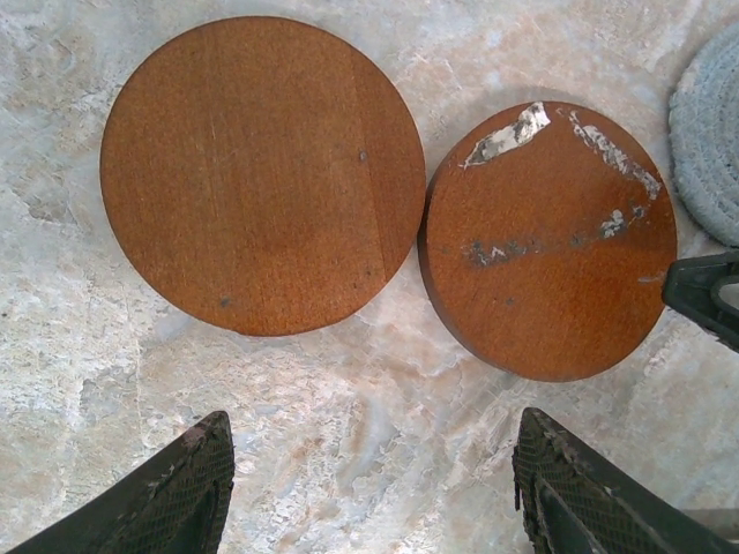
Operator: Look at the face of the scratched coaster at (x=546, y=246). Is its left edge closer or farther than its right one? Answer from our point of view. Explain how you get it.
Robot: Normal (right, down, forward): x=0.20, y=-0.02, z=-0.98
Result: Closer
